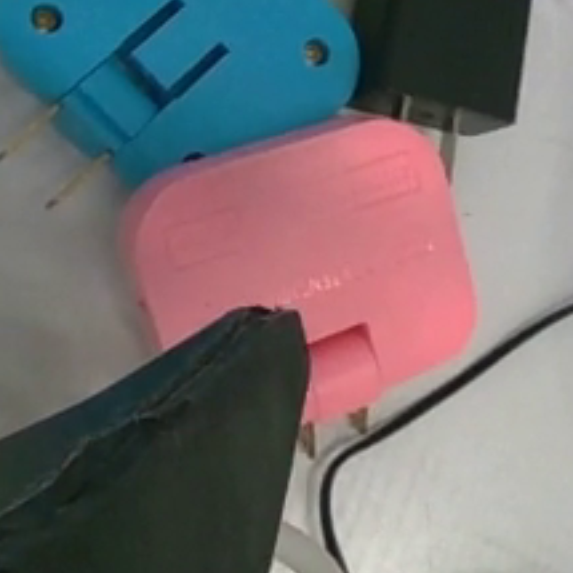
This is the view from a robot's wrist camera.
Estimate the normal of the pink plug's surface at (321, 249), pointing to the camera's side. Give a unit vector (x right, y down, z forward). (0.19, -0.01, -0.98)
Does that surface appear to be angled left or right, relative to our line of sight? Right.
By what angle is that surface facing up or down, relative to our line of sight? Up by 2 degrees.
